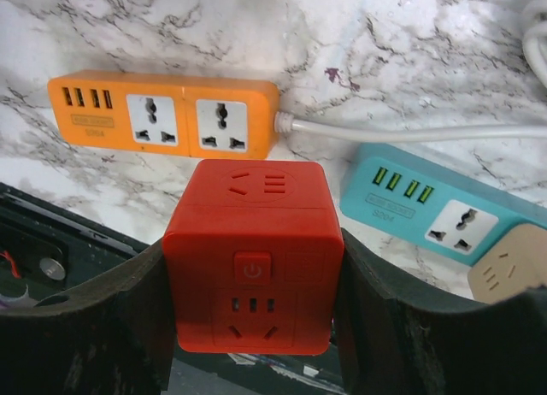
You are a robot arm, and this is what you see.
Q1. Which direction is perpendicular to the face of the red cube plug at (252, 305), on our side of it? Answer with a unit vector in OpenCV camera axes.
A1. x=-0.01, y=0.42, z=-0.91

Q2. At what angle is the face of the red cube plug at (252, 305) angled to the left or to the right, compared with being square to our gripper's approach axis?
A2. 0 degrees.

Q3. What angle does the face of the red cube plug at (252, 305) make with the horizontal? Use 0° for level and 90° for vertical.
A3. 12 degrees.

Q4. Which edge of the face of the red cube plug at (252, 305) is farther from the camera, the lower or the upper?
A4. The lower edge.

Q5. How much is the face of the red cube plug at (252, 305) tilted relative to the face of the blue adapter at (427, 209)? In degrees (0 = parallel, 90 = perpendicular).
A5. 12 degrees.

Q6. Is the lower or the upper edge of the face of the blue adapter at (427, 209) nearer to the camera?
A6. The upper edge.

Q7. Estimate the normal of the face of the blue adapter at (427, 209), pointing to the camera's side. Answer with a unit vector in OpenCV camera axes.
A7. x=-0.21, y=0.48, z=-0.86

